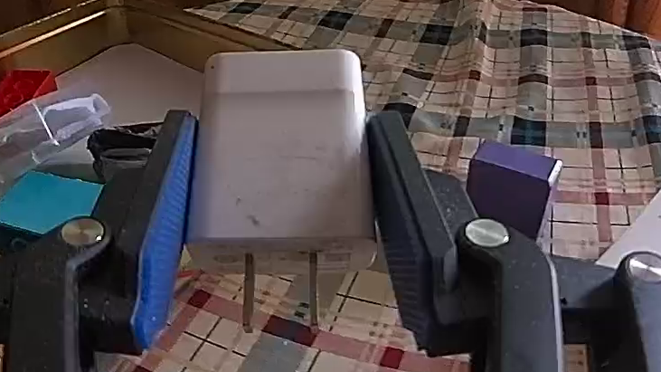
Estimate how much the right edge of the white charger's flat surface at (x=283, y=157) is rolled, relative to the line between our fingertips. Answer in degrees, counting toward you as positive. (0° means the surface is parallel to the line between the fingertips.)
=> 1
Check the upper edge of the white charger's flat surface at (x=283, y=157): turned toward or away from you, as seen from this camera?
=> Away from me.
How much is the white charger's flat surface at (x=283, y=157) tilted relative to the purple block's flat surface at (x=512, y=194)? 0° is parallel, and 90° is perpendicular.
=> 70°.
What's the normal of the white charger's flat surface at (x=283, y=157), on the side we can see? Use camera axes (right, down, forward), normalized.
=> x=0.06, y=-0.45, z=-0.89
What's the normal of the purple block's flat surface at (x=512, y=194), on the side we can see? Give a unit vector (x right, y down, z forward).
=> x=-0.55, y=0.49, z=-0.67
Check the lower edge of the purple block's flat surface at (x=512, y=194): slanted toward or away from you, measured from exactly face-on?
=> Away from me.
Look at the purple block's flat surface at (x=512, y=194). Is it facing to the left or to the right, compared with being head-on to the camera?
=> To the left.
